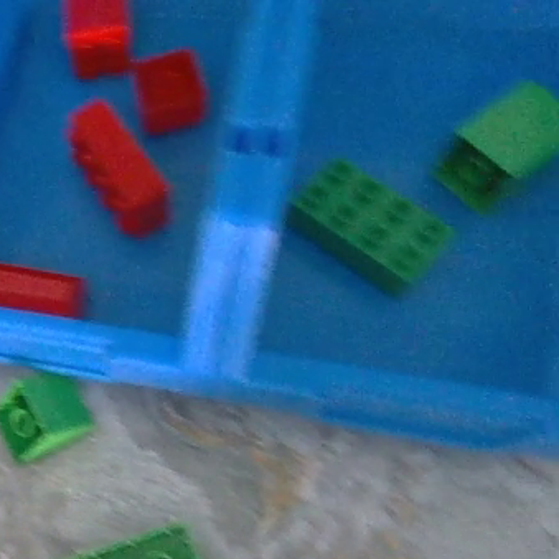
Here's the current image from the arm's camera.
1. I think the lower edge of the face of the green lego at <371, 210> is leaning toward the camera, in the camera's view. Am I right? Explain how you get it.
Normal (right, down, forward): x=0.09, y=-0.36, z=-0.93
Result: yep
